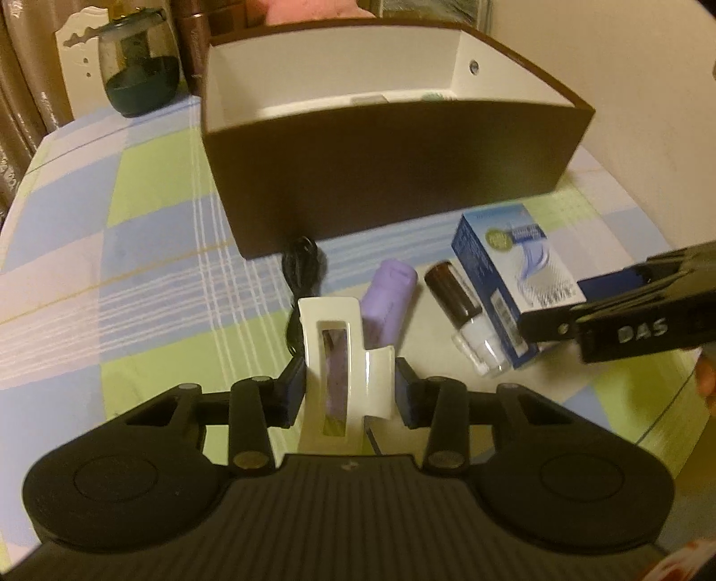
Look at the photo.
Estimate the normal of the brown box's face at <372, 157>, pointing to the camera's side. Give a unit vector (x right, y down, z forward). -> [0.33, 0.82, -0.46]
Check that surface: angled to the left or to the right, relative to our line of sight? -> Right
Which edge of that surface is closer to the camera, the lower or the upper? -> Upper
